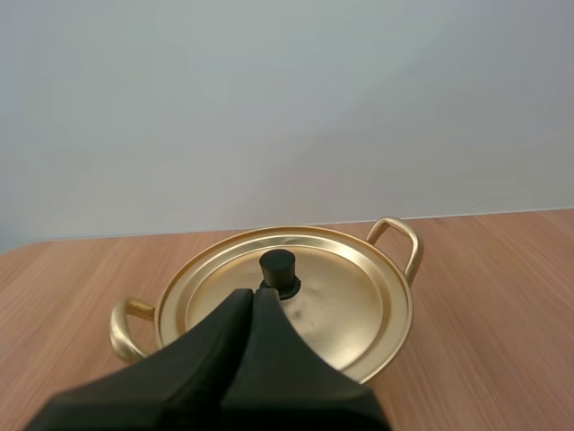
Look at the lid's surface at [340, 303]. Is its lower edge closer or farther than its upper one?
Closer.
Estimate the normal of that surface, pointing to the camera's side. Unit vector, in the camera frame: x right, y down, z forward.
(-0.06, -0.87, -0.49)
